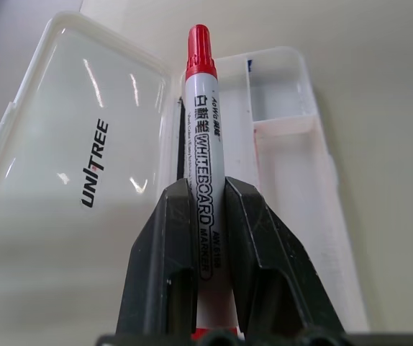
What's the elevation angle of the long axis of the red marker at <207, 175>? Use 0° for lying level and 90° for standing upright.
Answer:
4 deg
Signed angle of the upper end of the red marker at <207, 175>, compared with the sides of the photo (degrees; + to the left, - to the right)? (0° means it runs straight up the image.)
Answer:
4
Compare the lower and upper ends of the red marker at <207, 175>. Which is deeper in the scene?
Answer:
the upper end
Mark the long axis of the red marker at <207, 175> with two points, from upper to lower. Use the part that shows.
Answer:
<197, 24> and <216, 327>
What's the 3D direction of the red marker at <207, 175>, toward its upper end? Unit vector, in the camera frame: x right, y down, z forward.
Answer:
(-0.06, -0.90, 0.43)
